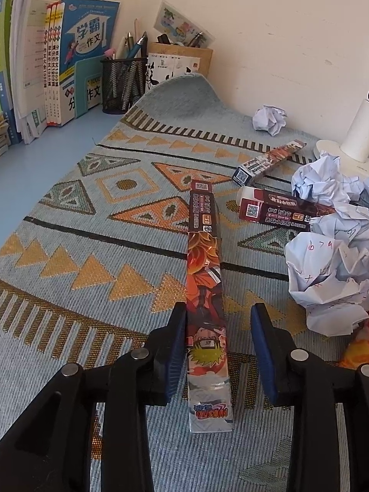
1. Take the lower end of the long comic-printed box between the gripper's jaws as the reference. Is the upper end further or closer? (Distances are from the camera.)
Further
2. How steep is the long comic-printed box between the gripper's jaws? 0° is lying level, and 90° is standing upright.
2°
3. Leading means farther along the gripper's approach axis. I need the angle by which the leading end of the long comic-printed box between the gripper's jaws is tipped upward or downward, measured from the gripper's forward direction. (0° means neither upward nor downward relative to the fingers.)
Upward by 33°
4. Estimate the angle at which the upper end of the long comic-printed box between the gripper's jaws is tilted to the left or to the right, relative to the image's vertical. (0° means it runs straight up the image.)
To the left by 2°
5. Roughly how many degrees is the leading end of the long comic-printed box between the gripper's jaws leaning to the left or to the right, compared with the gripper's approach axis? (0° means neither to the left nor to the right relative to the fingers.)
To the left by 3°
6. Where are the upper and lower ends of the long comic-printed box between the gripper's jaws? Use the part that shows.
[202, 180] and [210, 432]
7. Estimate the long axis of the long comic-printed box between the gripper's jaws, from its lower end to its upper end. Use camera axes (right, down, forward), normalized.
x=0.04, y=-0.74, z=0.67
